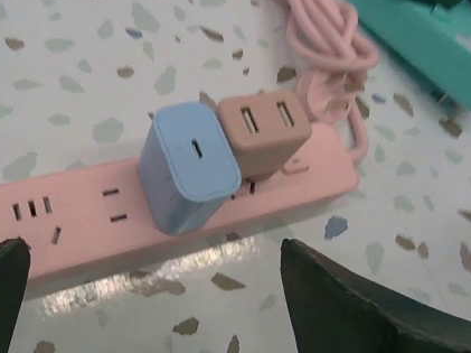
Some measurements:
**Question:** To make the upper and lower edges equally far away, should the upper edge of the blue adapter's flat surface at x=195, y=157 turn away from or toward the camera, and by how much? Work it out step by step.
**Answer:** Normal (right, down, forward): (0.33, -0.39, -0.86)
Result: Turn it toward the camera by 26°

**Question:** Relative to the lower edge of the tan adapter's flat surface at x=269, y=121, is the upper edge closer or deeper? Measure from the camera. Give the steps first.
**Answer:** Normal (right, down, forward): (0.35, -0.40, -0.85)
Result: Deeper

